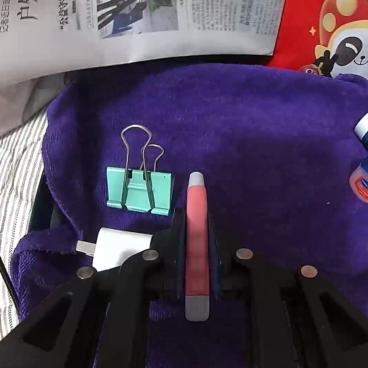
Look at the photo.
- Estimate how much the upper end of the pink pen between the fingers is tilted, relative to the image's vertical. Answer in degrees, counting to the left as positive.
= 1
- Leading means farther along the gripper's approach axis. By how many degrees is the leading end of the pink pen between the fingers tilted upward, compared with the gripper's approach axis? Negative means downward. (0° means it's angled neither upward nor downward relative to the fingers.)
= 37
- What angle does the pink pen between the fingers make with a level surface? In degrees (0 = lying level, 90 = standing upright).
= 5°
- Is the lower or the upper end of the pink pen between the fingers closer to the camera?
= the lower end
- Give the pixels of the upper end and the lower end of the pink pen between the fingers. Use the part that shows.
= x=196, y=171 and x=198, y=321
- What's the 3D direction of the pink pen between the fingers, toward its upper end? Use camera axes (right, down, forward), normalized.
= (0.02, -0.86, 0.52)
